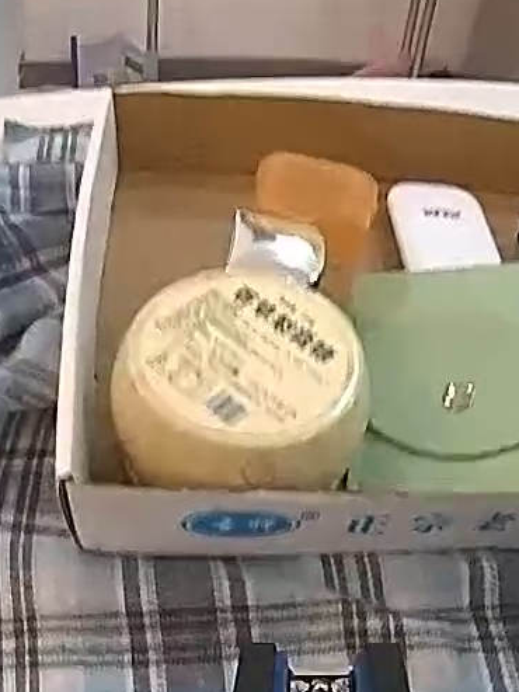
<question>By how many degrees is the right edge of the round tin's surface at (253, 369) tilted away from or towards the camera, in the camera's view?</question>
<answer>Away by 7 degrees.</answer>
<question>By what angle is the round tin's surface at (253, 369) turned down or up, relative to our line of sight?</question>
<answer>Up by 40 degrees.</answer>
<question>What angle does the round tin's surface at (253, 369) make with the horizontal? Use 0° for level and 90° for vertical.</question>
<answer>2 degrees.</answer>
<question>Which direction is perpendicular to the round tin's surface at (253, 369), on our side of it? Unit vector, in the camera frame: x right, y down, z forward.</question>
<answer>x=0.11, y=-0.66, z=-0.74</answer>
